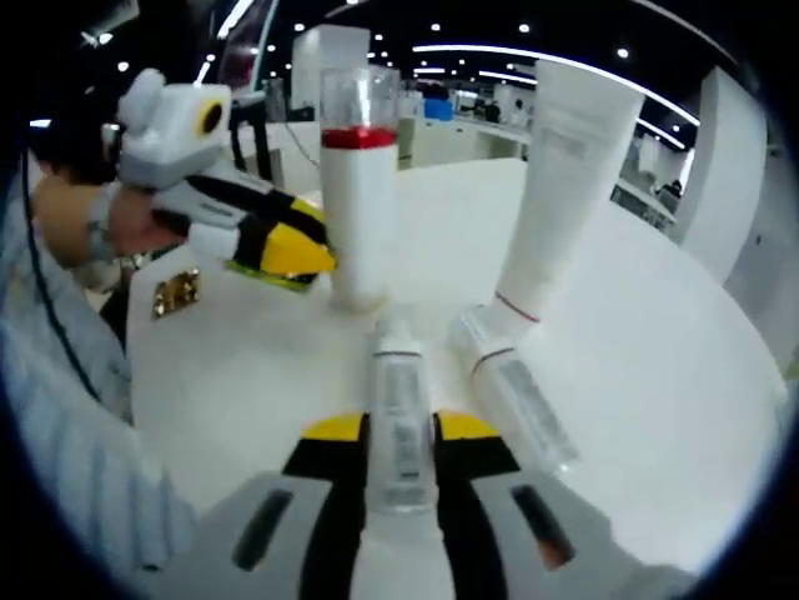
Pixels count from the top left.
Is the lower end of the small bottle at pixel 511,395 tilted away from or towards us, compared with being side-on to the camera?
towards

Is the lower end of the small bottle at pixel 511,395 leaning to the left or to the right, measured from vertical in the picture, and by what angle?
right by 32°

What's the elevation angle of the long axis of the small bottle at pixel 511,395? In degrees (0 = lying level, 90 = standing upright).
4°

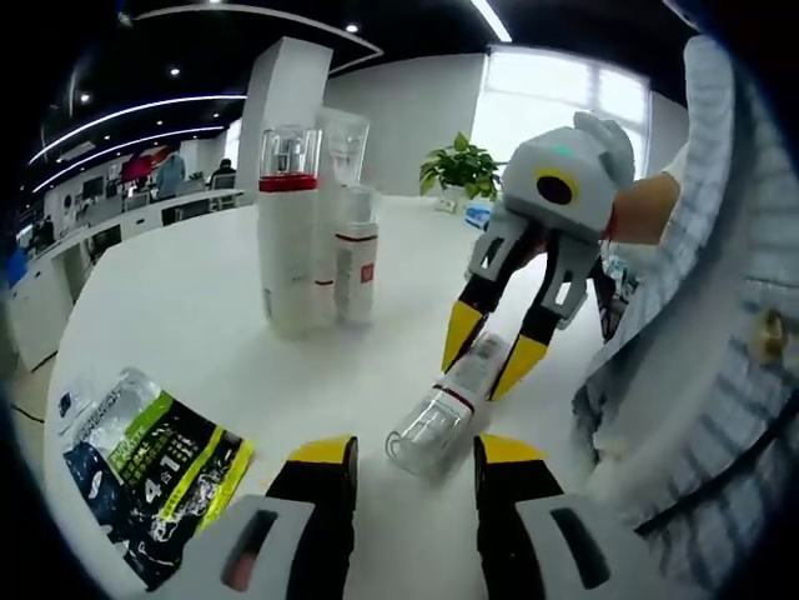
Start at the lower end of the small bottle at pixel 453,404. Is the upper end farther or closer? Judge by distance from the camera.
farther

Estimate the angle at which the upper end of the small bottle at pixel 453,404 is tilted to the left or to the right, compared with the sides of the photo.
right by 37°

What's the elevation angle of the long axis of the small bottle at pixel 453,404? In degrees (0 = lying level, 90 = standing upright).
5°

